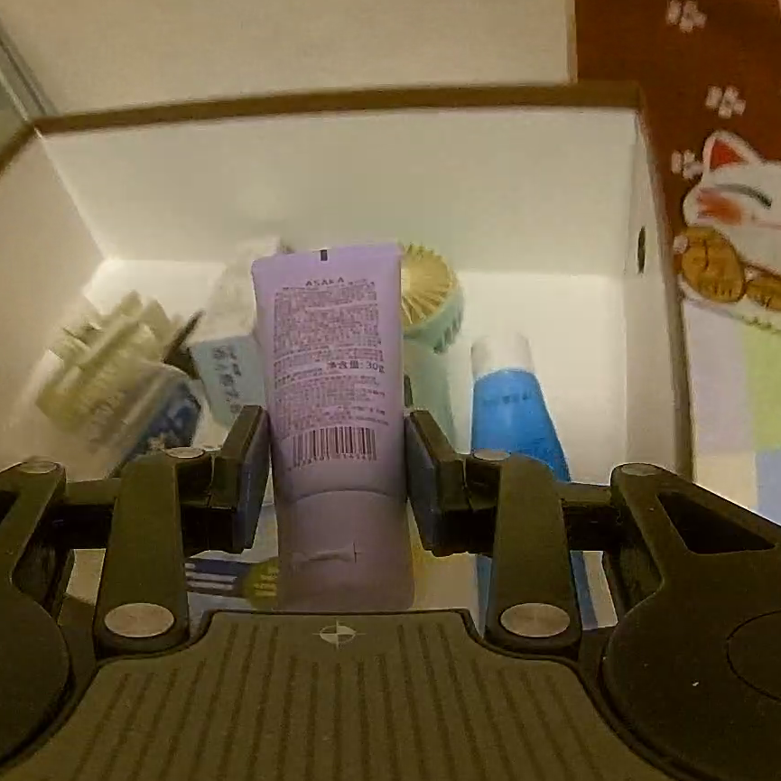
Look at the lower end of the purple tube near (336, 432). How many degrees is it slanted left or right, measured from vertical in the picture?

Right by 6°.

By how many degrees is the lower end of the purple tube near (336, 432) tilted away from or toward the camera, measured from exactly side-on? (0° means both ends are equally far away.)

Toward by 11°.

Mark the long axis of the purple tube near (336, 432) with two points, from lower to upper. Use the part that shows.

(355, 614) and (319, 249)

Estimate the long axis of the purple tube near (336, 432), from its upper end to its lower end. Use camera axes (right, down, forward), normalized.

(0.12, 0.97, -0.23)

